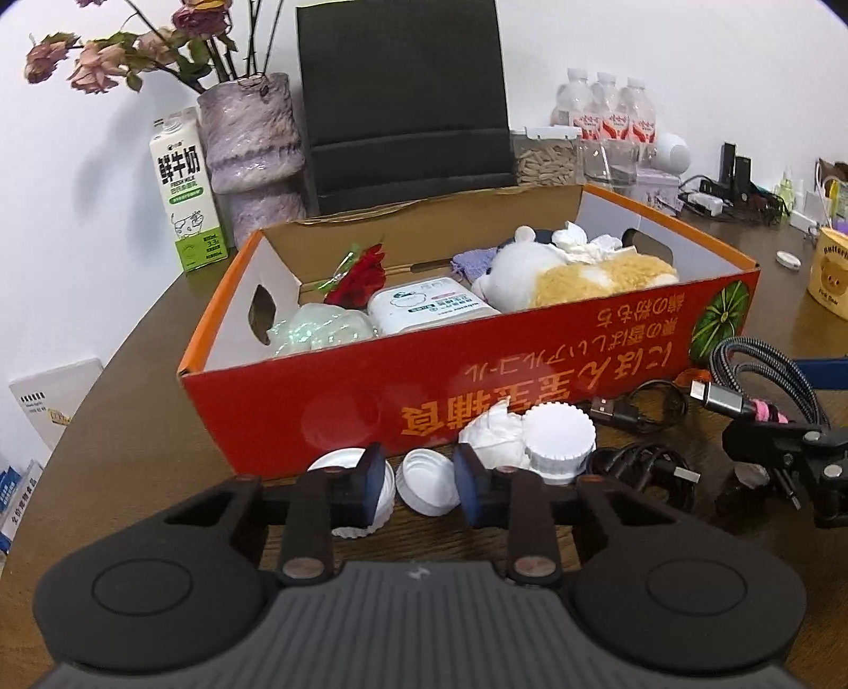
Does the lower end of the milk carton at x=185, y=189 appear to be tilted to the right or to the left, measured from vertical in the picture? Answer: Right.
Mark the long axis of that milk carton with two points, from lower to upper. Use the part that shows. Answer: x=206, y=264 and x=169, y=114
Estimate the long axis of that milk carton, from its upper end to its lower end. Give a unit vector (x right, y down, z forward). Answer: (0.11, 0.84, 0.53)
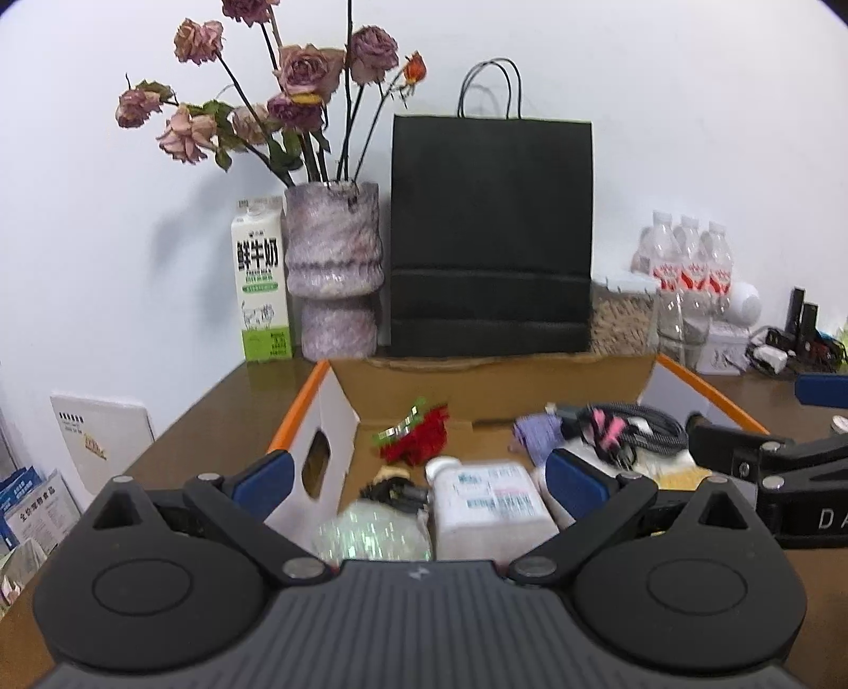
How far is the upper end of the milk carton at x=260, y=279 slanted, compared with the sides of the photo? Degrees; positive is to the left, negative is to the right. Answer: 6
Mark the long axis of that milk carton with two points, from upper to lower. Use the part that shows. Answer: x=254, y=198 and x=271, y=360
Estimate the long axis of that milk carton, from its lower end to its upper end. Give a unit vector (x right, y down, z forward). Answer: (-0.03, -0.95, -0.30)
